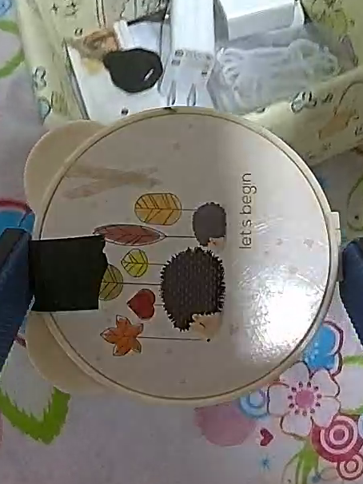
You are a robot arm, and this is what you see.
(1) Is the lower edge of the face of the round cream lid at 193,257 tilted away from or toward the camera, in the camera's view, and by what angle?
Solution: 0 deg.
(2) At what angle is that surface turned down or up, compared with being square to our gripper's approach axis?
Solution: 33 deg up.
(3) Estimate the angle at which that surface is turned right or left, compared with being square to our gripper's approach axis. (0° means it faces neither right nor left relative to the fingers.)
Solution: 1 deg right.
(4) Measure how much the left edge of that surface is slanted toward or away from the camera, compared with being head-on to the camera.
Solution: 2 deg toward.
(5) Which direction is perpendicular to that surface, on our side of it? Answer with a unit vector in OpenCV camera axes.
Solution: (0.02, -0.04, -1.00)
